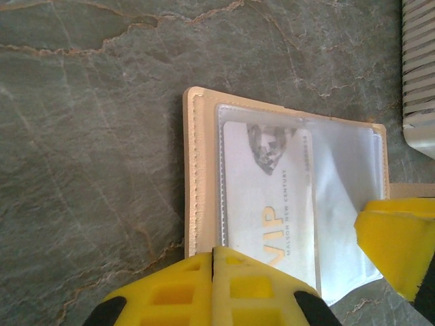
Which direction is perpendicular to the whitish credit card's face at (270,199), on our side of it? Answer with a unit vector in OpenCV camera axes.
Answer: (0.55, -0.08, -0.83)
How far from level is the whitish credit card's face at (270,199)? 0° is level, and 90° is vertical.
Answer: 1°
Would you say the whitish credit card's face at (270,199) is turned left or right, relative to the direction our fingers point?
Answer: right
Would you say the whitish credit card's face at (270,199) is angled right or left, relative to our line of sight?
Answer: right
